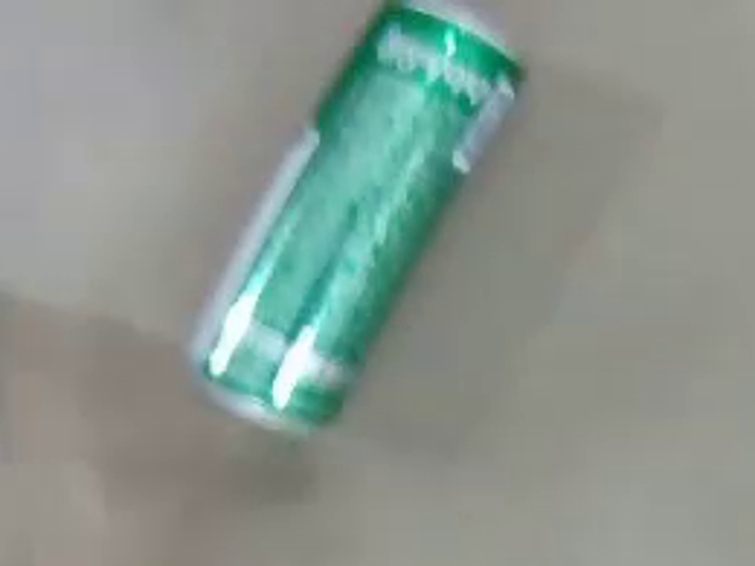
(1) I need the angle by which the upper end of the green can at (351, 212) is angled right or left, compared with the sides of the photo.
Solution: 30 degrees right
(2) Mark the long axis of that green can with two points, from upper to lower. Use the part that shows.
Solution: (470, 16) and (244, 414)
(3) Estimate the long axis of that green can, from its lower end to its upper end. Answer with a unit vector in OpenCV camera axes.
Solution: x=0.47, y=-0.88, z=-0.03
